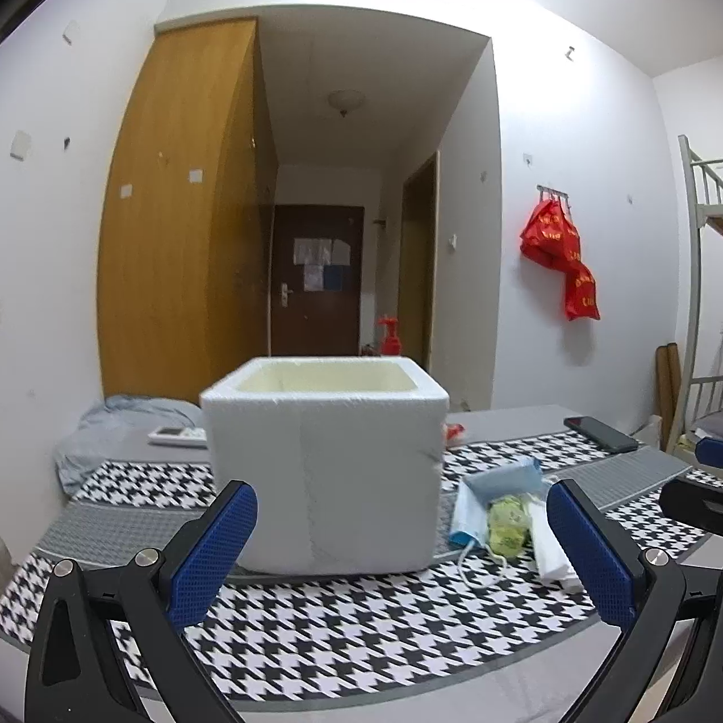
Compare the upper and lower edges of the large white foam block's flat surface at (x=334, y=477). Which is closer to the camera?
Upper.
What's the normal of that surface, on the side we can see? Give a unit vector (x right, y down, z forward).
x=0.06, y=0.17, z=-0.98
